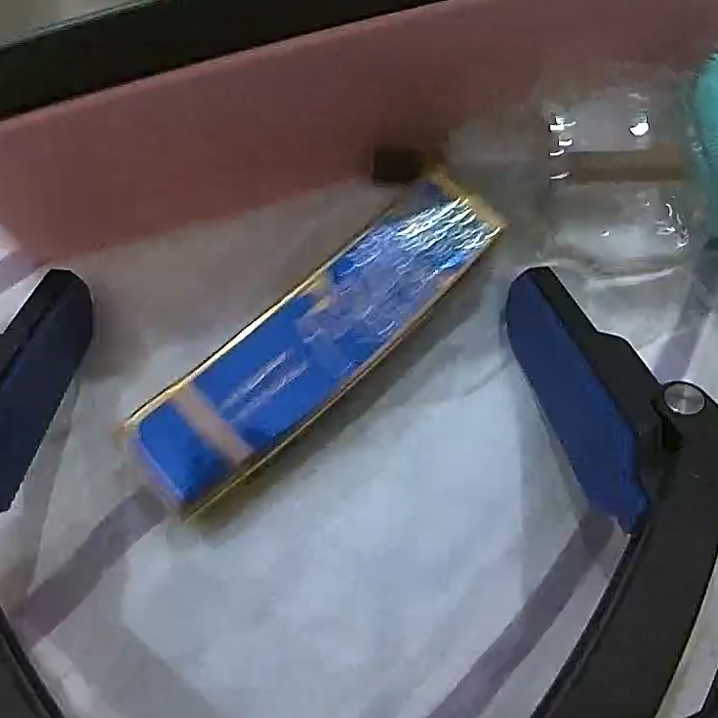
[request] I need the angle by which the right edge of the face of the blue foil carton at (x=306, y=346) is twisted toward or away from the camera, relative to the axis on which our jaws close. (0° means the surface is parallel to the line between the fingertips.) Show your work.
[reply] Normal (right, down, forward): x=0.06, y=-0.26, z=-0.96
Line between the fingertips: x=0.99, y=-0.02, z=0.12
Result: Toward by 3 degrees.
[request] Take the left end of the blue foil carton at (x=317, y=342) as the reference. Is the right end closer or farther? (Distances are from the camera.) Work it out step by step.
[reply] Ends: right (x=477, y=195); left (x=147, y=475)
Axis, left to right (right, down, forward): x=0.72, y=-0.66, z=0.22
Result: Farther.
